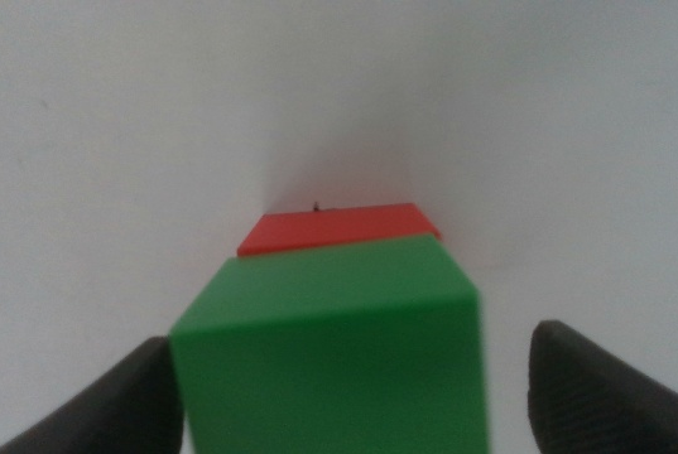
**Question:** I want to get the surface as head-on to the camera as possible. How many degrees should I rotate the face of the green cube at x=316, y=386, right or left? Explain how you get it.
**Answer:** Normal (right, down, forward): x=0.09, y=0.04, z=-1.00
Result: turn it 3° left

